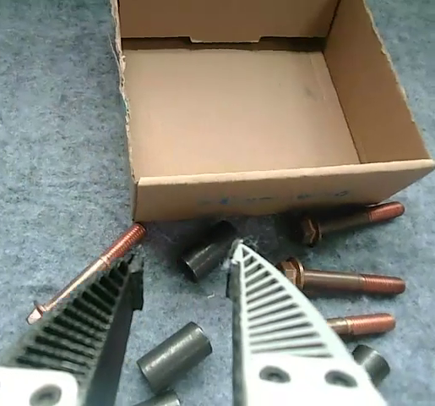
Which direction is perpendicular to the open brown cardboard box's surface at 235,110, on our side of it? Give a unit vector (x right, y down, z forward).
(0.23, -0.38, -0.90)
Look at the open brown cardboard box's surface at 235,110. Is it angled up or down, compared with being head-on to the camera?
Up
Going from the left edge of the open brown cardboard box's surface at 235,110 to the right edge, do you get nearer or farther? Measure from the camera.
Farther
